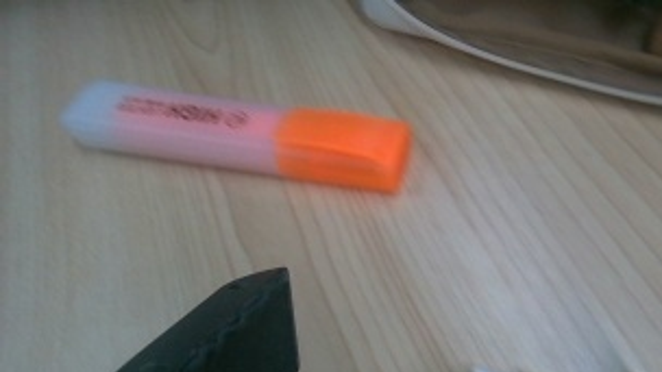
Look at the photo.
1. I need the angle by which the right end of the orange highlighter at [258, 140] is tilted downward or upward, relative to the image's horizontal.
Downward by 8 deg
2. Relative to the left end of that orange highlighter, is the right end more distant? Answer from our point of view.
No
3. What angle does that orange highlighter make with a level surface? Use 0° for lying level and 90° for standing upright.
0 deg
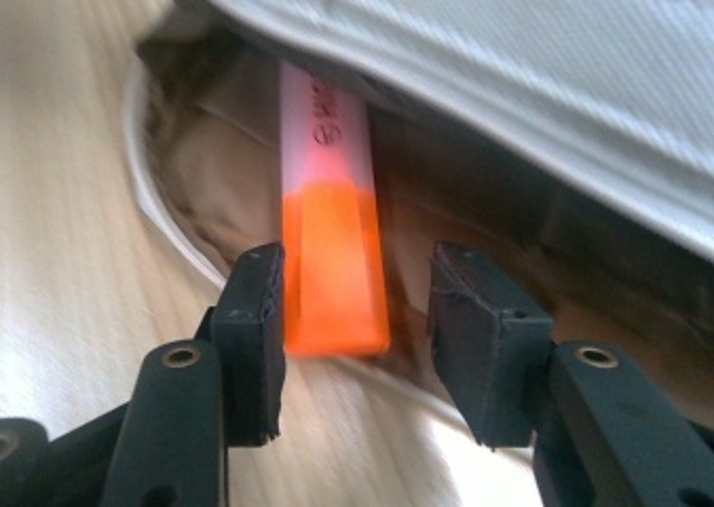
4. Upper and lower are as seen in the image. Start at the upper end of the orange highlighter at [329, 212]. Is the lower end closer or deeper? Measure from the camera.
Closer
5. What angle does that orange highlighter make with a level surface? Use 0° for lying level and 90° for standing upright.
2 deg
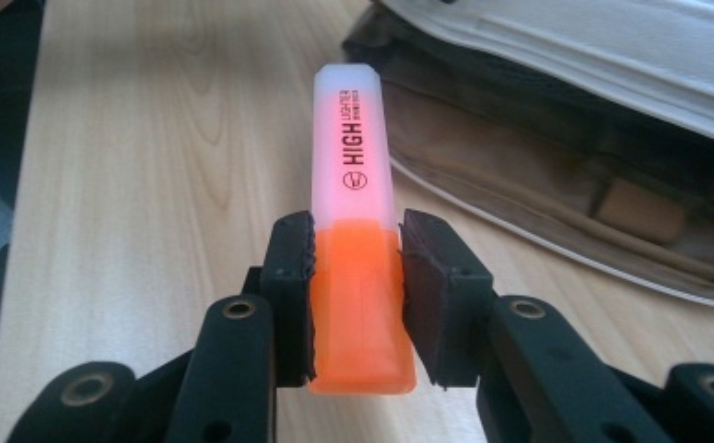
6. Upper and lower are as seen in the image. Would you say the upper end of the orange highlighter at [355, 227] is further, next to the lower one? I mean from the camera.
Yes
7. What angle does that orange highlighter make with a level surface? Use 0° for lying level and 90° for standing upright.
5 deg
